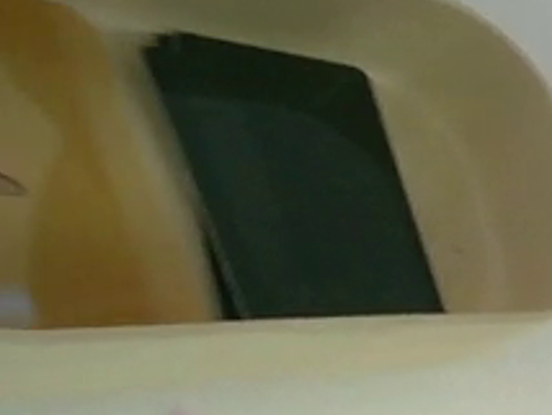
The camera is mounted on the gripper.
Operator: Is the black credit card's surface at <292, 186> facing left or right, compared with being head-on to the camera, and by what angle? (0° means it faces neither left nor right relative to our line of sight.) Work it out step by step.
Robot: Normal (right, down, forward): [0.55, -0.37, -0.74]
Result: 37 deg right.
